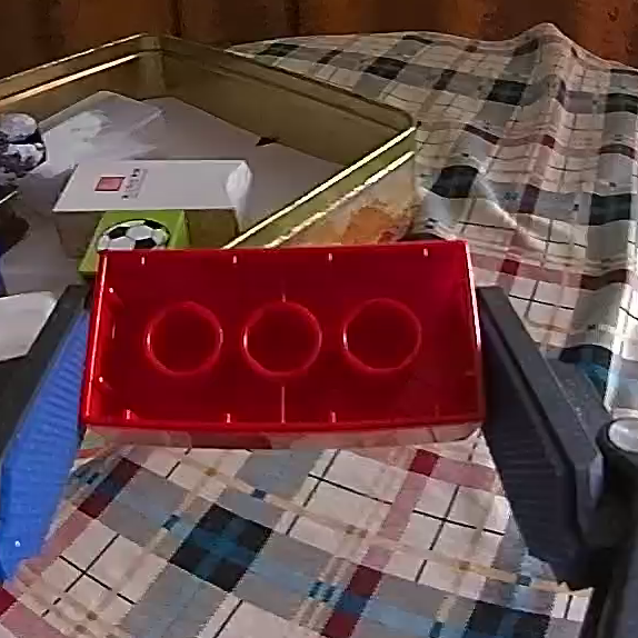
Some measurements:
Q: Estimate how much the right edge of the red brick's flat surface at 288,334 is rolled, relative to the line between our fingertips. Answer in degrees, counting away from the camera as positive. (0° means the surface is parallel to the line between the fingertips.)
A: -7
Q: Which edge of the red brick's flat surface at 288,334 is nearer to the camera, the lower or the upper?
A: the lower edge
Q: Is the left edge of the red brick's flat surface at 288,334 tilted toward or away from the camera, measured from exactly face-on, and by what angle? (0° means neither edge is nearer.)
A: away from the camera by 6°
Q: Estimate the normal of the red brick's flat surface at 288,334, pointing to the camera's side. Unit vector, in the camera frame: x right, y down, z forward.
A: x=-0.06, y=-0.24, z=-0.97
